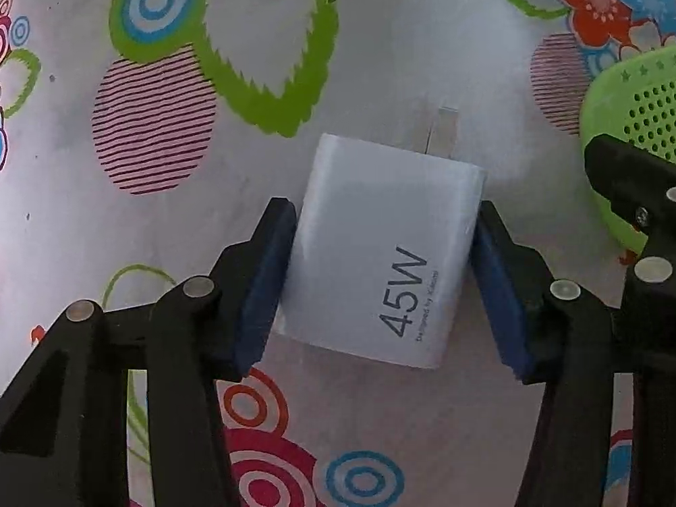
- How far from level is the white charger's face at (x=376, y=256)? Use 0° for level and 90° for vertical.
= 3°
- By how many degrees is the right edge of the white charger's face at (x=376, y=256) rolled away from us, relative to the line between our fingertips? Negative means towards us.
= -3
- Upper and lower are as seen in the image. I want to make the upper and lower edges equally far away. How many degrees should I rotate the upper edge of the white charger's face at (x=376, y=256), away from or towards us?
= Turn it 2° away from us
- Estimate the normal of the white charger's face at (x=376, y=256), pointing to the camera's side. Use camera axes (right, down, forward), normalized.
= [-0.14, 0.02, -0.99]
